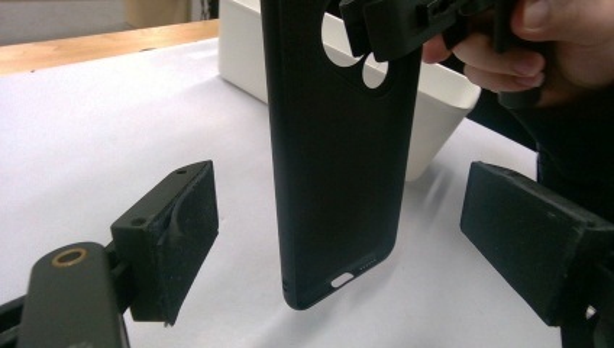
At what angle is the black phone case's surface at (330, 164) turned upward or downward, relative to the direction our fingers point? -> downward by 6 degrees
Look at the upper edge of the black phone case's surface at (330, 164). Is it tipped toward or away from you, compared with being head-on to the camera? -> toward me
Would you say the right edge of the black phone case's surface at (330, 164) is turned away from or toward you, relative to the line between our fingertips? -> away from me
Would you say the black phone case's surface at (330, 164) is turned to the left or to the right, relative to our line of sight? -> to the right
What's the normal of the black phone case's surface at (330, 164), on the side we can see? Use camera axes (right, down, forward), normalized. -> x=0.58, y=0.34, z=-0.74
